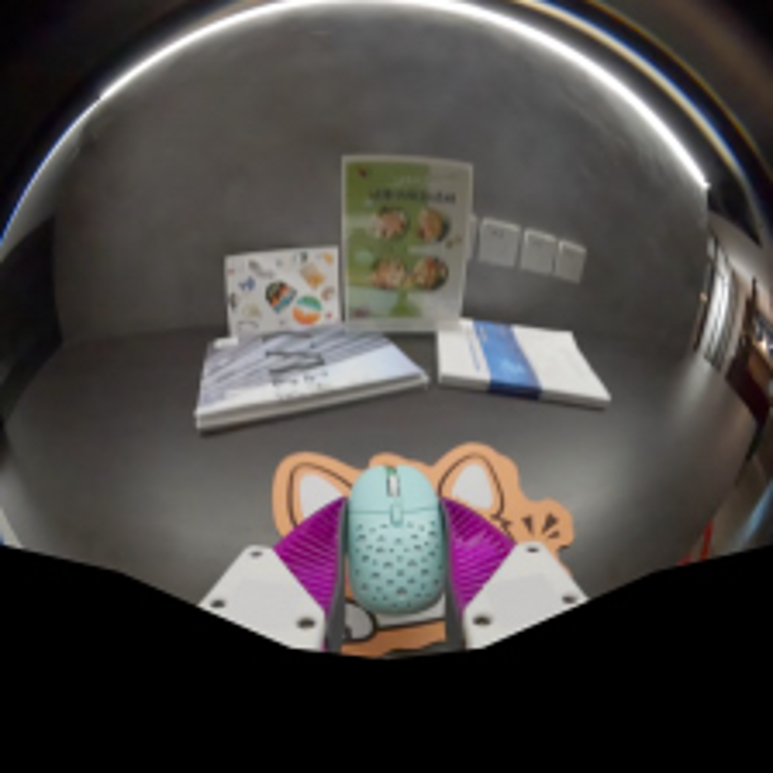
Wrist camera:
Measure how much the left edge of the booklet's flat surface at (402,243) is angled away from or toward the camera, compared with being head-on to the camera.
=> 8° toward
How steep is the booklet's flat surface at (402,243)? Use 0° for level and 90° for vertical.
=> 89°
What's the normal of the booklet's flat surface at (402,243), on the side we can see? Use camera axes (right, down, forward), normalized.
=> [0.09, 0.55, -0.83]
